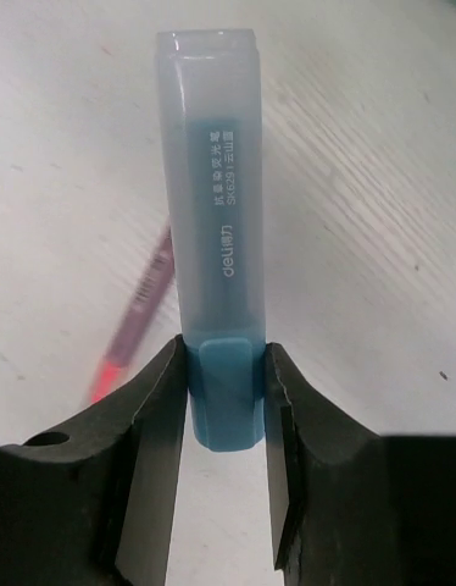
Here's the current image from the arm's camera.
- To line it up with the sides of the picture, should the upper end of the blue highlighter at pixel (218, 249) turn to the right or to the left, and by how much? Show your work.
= Ends: upper (208, 29); lower (228, 452)
Result: turn it 3 deg right
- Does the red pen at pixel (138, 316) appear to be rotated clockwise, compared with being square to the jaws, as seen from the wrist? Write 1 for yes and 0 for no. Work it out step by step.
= Ends: upper (179, 230); lower (95, 405)
Axis, lower to upper (right, down, forward): x=0.45, y=-0.85, z=-0.25
Fingers: x=0.03, y=-0.77, z=0.64
Result: 1
